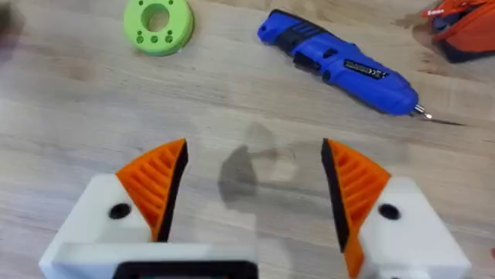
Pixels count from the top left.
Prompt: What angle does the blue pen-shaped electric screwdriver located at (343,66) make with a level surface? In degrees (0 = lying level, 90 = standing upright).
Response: 6 degrees.

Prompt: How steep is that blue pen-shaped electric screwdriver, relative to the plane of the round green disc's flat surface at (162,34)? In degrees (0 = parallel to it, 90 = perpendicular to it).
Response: 5 degrees.

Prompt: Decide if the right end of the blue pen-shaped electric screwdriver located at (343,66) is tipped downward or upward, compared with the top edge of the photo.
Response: Down.

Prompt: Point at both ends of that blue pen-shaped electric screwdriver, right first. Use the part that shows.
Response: (430,117) and (264,19)

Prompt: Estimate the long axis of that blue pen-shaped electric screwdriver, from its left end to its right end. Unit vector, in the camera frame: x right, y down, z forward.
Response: [0.80, 0.56, -0.20]

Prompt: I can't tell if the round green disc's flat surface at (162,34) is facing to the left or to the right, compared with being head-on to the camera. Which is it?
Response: Left.

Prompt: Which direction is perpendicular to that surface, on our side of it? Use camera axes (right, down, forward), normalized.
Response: [-0.10, -0.04, -0.99]

